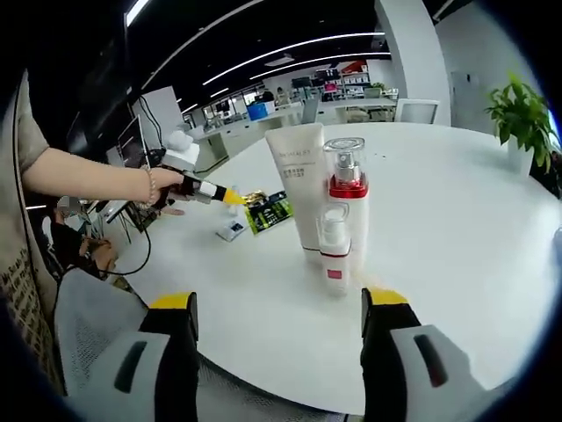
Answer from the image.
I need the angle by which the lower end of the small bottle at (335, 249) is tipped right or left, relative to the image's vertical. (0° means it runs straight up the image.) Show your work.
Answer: Ends: lower (338, 295); upper (329, 203)
Result: Right by 6°
